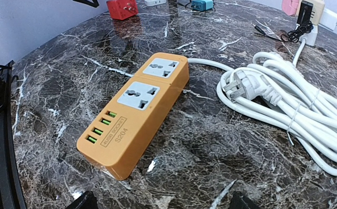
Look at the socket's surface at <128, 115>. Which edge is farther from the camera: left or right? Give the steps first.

Normal (right, down, forward): x=-0.10, y=-0.68, z=-0.73
Result: Left.

